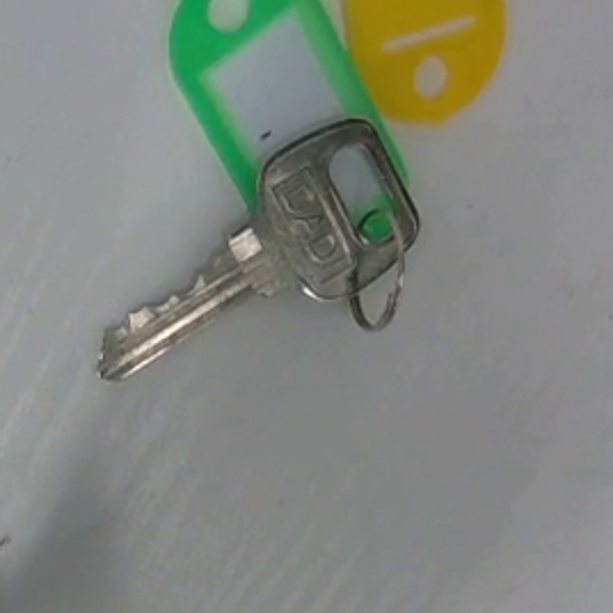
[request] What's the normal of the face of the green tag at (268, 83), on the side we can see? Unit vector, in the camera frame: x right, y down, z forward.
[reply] (0.32, 0.03, -0.95)
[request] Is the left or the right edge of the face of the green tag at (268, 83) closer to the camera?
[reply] left
